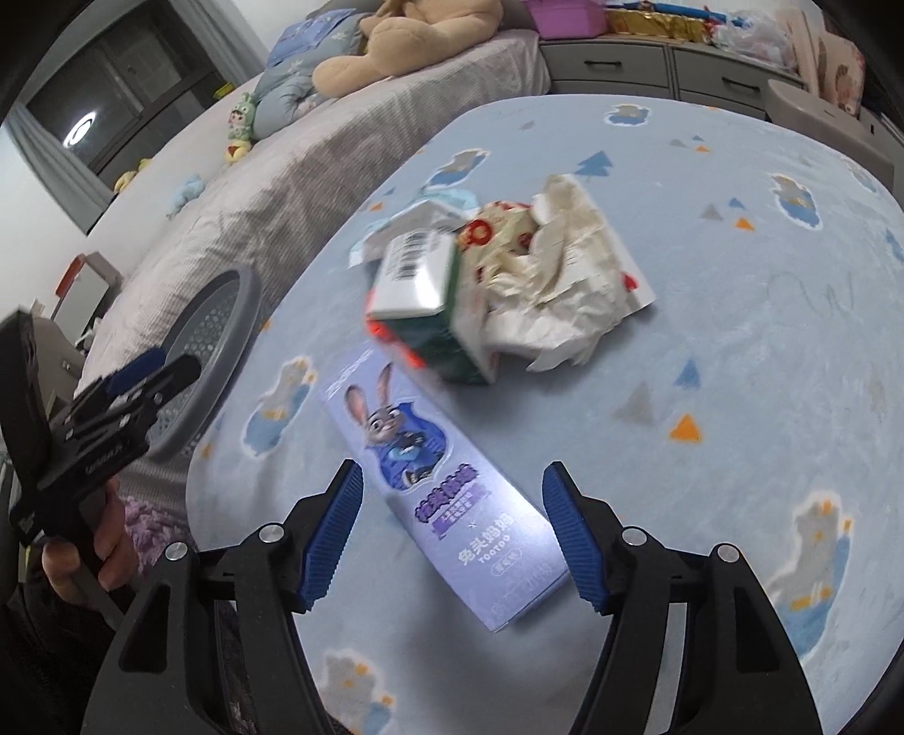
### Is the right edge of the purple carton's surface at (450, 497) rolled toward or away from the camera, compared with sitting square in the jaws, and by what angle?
toward by 19°

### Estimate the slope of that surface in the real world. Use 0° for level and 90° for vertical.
1°

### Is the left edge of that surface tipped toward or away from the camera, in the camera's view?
away

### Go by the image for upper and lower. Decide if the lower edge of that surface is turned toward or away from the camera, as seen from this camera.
toward

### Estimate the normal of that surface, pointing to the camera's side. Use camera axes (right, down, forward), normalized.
(-0.33, -0.50, -0.80)

